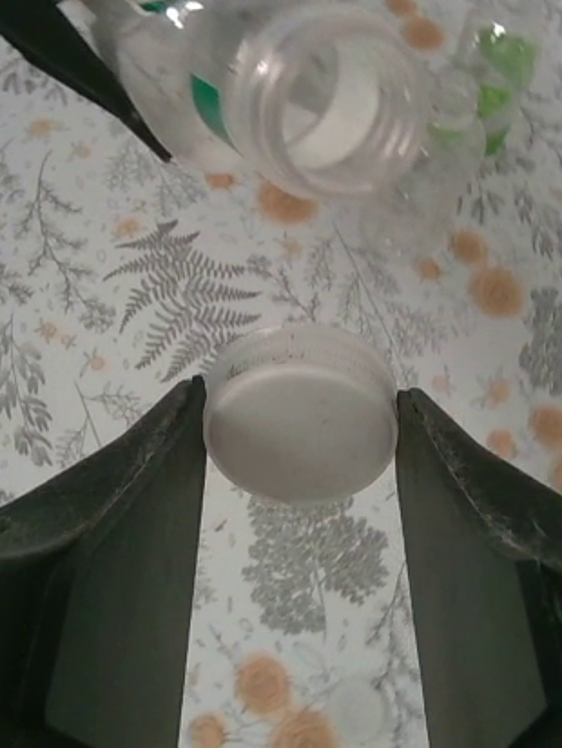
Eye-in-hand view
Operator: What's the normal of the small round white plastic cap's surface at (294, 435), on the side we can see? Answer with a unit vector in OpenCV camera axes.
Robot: [-0.01, 0.58, -0.81]
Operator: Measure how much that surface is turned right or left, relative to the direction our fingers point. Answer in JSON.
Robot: {"direction": "right", "degrees": 2}
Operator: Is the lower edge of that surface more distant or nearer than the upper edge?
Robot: More distant
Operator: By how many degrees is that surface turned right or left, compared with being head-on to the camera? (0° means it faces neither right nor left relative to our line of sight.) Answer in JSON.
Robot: {"direction": "none", "degrees": 0}
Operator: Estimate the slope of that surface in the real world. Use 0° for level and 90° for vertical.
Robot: 56°
